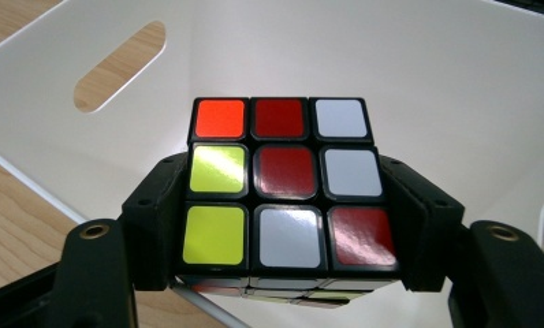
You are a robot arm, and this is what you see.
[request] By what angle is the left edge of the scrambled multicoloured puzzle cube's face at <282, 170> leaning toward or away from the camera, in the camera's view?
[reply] toward by 5°
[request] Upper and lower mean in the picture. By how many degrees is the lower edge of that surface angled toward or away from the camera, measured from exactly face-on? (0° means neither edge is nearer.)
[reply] toward by 28°
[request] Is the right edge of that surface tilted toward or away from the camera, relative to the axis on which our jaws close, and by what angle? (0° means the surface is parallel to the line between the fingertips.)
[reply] toward by 1°
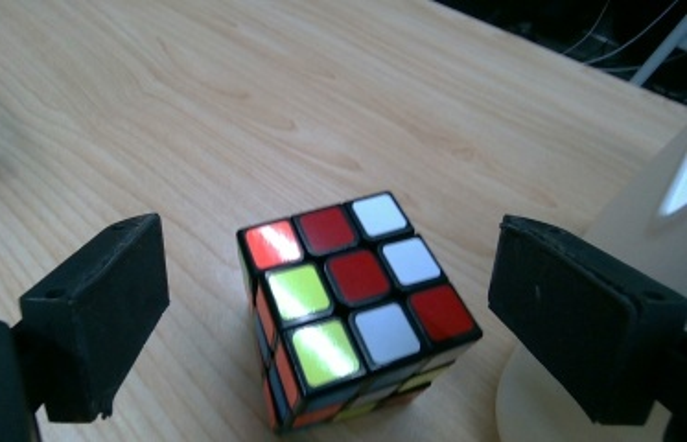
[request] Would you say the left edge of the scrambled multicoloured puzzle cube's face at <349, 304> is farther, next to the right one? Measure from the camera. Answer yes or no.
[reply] no
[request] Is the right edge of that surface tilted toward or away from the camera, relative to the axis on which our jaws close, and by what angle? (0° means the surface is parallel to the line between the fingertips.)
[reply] away by 4°
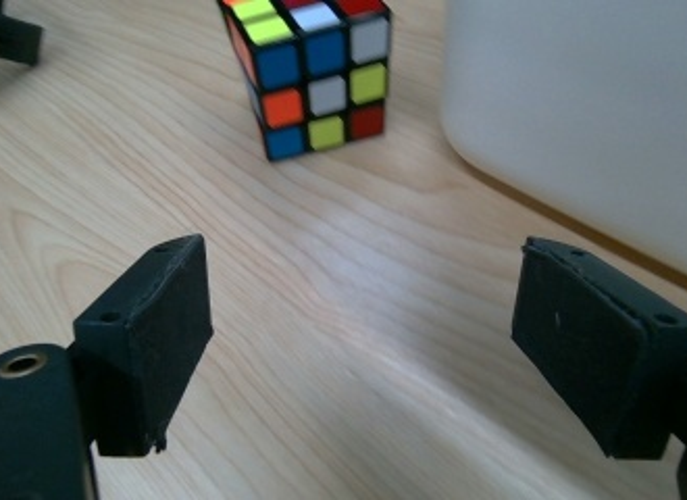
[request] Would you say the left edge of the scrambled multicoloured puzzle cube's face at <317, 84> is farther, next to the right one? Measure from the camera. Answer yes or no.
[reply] no
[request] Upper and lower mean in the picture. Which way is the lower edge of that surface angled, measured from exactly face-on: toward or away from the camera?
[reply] away
